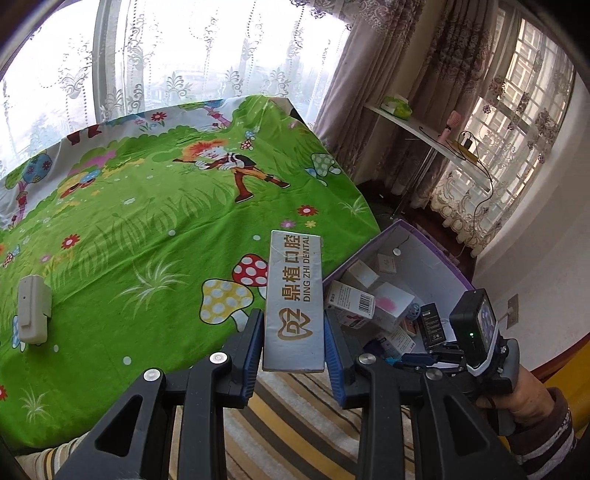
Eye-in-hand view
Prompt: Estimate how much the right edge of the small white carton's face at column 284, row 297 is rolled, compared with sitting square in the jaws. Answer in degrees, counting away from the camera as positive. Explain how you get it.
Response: Normal (right, down, forward): x=0.09, y=-0.53, z=-0.84
Line between the fingertips: x=1.00, y=0.01, z=0.03
Result: 4

